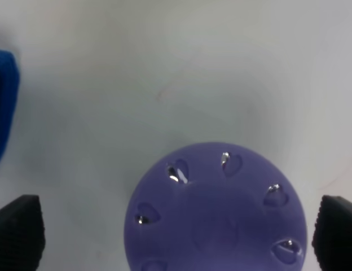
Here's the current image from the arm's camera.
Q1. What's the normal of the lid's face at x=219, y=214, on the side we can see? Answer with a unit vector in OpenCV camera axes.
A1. (0.01, -0.08, -1.00)

